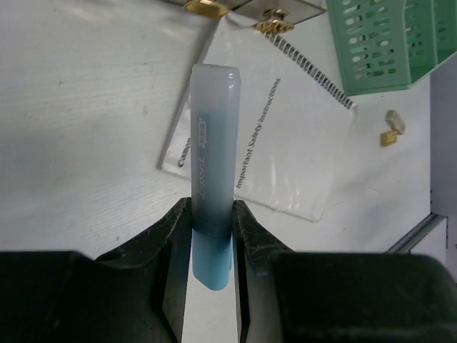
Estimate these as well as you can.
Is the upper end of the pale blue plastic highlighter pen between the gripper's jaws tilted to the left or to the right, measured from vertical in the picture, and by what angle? to the right by 2 degrees
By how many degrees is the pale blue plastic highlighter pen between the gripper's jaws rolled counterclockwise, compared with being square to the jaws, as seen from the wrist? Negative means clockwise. -3
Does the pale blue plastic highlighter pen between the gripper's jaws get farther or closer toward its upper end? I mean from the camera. closer
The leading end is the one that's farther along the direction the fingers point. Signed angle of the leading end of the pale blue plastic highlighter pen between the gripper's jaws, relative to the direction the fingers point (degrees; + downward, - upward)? -63
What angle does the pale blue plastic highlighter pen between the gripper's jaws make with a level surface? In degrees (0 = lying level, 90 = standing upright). 14 degrees
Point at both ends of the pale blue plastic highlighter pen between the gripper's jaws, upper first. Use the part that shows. (217, 64) and (209, 289)
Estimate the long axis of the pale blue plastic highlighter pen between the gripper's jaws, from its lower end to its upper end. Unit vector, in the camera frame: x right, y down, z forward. x=0.05, y=-0.92, z=-0.39
